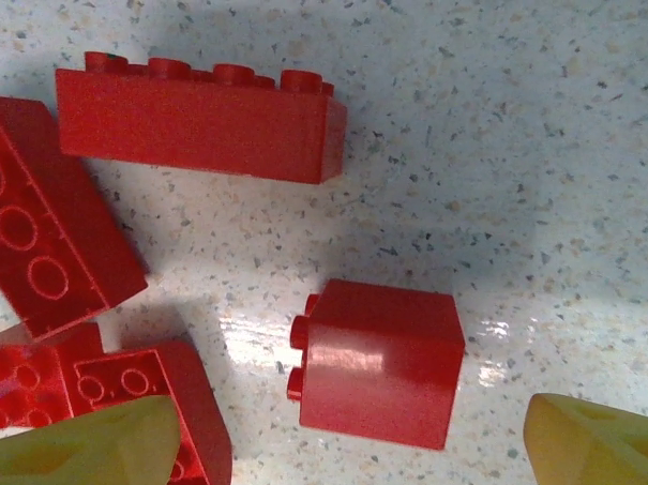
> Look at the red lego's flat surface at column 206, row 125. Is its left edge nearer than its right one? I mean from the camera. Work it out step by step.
Normal (right, down, forward): x=-0.20, y=0.20, z=-0.96
Result: no
